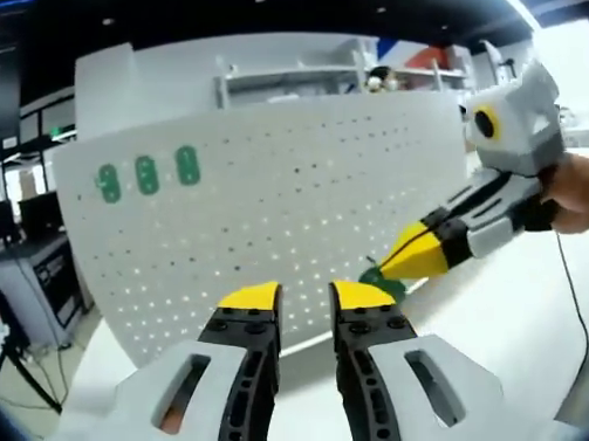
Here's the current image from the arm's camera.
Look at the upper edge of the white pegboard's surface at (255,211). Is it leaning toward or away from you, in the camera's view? Toward
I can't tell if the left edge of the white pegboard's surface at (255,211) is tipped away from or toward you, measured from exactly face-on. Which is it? Toward
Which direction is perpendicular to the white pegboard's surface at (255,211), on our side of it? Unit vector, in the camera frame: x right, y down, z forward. [0.35, 0.22, -0.91]
